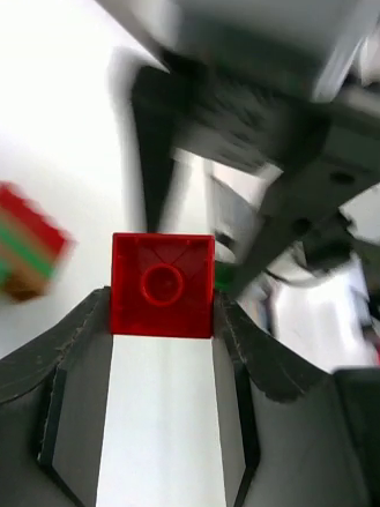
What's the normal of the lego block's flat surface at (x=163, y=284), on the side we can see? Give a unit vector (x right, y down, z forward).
[-0.06, 0.02, -1.00]

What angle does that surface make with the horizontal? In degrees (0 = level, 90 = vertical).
61°.

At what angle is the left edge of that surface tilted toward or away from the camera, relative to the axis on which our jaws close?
Away from the camera by 4°.

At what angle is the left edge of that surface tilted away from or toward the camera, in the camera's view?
Away from the camera by 7°.

